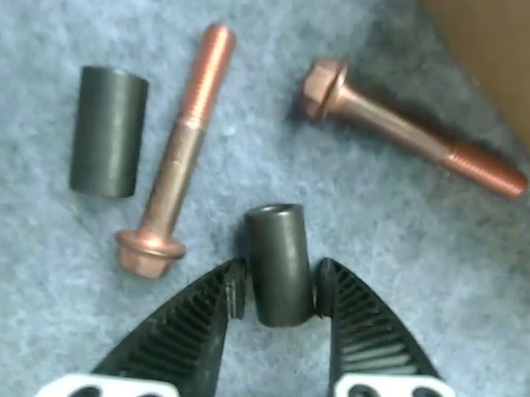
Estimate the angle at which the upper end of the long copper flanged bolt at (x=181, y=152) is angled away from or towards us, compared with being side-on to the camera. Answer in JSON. {"direction": "towards", "degrees": 1}
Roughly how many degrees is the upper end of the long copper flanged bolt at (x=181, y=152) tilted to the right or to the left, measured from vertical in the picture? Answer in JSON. {"direction": "right", "degrees": 19}
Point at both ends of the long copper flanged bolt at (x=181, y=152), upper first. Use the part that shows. (x=224, y=26) and (x=138, y=274)
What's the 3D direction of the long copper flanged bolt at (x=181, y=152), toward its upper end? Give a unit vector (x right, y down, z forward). x=0.34, y=-0.94, z=-0.05
